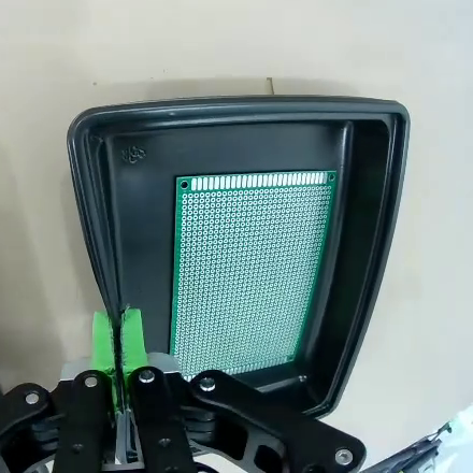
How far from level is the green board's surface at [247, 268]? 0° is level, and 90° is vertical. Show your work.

Normal (right, down, forward): (0.42, 0.44, -0.79)
Up: (0.37, 0.43, -0.83)
Result: 4°

